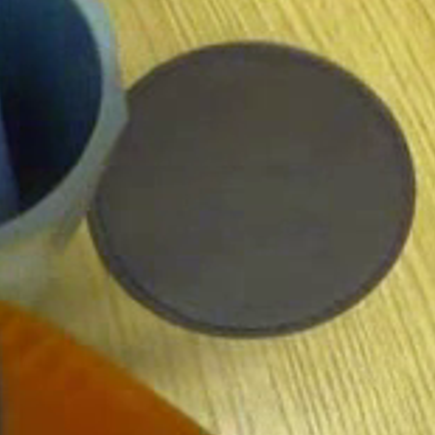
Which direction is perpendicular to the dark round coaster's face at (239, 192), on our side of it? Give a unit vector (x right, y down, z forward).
x=0.22, y=-0.22, z=-0.95
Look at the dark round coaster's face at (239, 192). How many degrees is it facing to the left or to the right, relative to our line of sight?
15° to the right
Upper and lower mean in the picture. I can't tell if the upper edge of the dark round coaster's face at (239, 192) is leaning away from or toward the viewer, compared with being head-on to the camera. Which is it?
Away from the viewer
